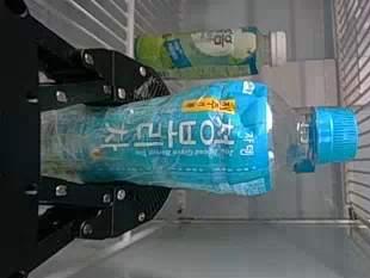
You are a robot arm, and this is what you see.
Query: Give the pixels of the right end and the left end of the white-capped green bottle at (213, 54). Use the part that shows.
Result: (286, 49) and (135, 60)
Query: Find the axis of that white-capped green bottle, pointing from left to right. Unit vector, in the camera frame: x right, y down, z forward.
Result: [0.94, -0.05, -0.33]
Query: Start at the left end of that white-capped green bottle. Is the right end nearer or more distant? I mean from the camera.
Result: nearer
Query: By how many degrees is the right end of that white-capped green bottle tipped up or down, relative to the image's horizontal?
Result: up by 4°
